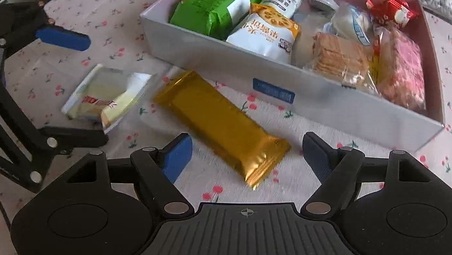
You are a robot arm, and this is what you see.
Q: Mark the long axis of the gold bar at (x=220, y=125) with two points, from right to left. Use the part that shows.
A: (x=273, y=171) and (x=170, y=78)
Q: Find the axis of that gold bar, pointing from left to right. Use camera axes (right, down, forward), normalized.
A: x=0.69, y=0.61, z=-0.40
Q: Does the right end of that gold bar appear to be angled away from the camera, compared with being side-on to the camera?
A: No
